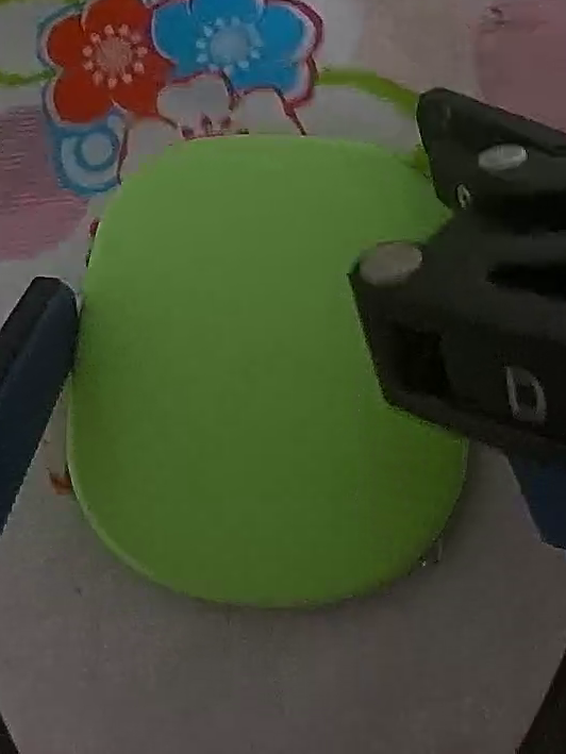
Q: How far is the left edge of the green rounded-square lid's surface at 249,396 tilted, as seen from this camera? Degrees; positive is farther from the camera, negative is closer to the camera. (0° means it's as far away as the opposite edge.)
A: 5
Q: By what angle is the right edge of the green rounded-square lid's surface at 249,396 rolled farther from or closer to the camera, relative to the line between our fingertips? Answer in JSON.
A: {"direction": "closer", "degrees": 5}
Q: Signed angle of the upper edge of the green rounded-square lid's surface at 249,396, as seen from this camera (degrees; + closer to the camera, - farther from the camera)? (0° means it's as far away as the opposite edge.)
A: -5
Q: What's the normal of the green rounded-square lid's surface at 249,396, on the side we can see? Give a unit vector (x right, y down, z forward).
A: (-0.04, -0.11, -0.99)
